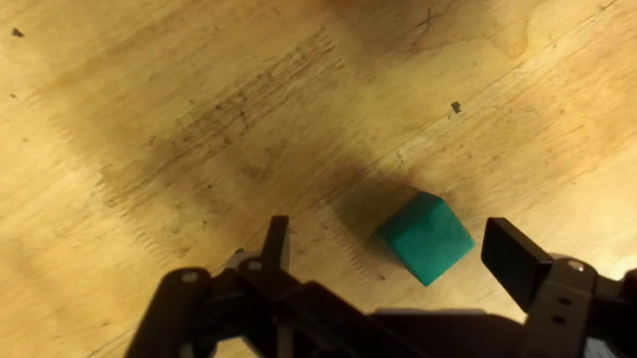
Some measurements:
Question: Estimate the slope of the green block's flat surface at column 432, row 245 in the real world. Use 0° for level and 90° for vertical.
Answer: 2 deg

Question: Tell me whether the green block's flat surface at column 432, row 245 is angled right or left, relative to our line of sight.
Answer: right

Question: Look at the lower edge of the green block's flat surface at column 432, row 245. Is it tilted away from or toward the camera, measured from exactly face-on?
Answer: away

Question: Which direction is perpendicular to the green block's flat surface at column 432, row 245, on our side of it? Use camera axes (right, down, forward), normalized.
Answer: [0.11, 0.12, -0.99]

